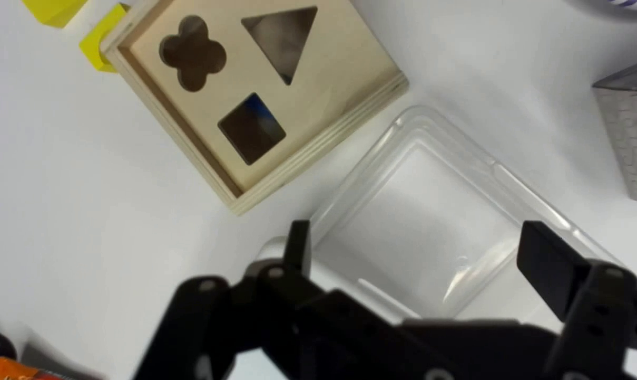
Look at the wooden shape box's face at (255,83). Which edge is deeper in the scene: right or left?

Left.

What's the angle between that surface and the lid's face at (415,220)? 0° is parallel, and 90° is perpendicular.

1 degree.

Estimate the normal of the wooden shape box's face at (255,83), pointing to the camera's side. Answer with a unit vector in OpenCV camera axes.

[-0.22, 0.25, -0.94]

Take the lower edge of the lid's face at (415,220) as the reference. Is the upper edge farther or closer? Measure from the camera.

Closer.

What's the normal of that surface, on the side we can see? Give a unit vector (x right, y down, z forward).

[-0.22, 0.24, -0.95]

